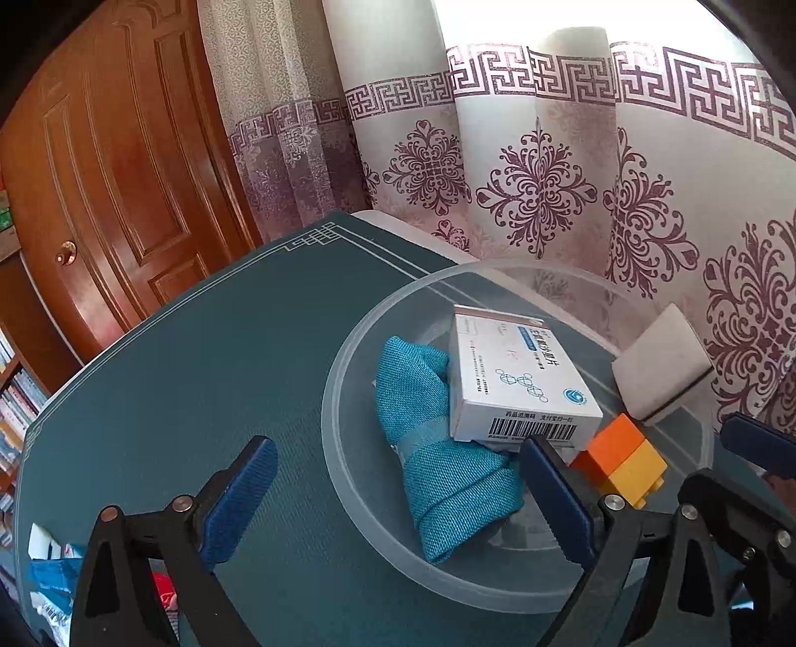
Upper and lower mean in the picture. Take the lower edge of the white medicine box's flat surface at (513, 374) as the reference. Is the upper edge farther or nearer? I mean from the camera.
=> farther
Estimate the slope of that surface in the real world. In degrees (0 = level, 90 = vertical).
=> 17°
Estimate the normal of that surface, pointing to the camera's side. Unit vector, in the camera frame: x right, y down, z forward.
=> x=0.06, y=-0.88, z=-0.48
